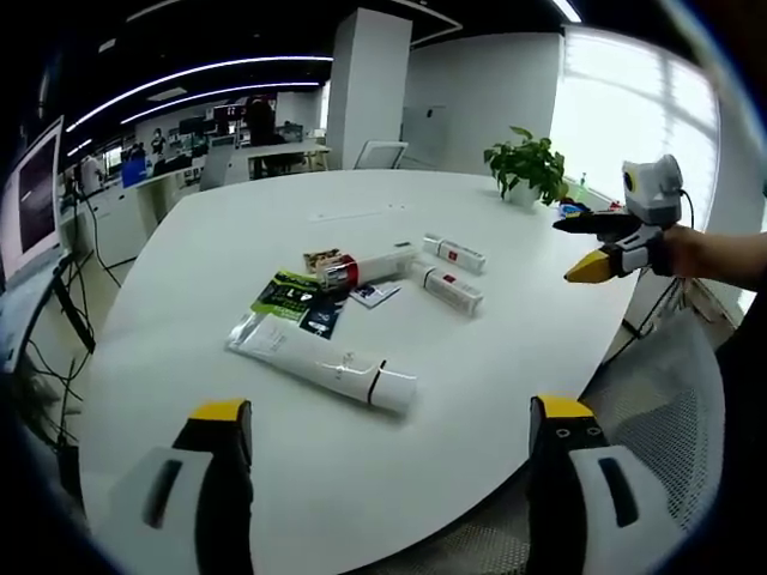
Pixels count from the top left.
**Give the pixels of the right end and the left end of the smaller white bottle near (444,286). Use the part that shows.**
(479,305) and (410,267)

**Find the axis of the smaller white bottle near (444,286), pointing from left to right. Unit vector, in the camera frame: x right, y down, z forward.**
x=0.71, y=0.46, z=-0.53

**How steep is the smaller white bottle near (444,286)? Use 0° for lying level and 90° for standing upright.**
0 degrees

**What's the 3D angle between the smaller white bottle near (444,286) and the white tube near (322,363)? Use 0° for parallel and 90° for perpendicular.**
20 degrees

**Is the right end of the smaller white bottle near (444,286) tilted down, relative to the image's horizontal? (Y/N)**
Y

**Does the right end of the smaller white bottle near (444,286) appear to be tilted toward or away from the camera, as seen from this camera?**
toward

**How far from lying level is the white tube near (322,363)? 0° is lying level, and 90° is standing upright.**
6 degrees

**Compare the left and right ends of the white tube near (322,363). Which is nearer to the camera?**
right

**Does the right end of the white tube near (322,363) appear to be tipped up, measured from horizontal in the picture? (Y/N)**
N

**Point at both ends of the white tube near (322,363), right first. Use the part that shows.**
(412,397) and (237,320)

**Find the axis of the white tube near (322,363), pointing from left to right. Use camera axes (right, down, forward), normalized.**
x=0.91, y=0.22, z=-0.36

